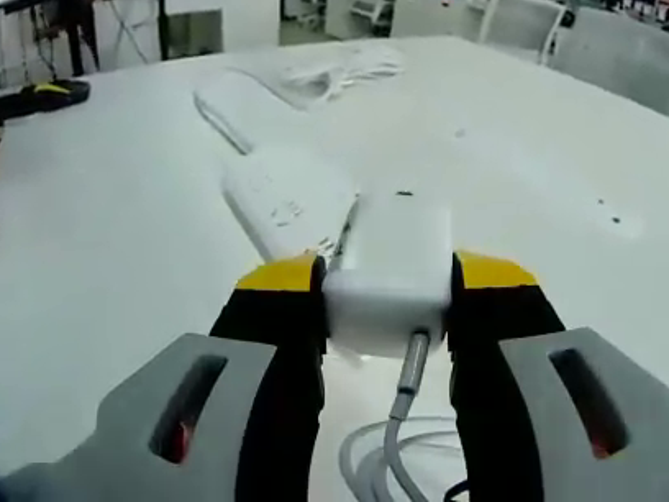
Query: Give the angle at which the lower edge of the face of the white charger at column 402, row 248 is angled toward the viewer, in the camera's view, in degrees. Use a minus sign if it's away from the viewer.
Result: 47
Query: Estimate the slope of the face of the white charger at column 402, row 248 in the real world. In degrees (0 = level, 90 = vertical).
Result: 4°
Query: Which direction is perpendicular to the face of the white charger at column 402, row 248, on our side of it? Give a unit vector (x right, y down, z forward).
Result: x=0.05, y=-0.72, z=-0.70
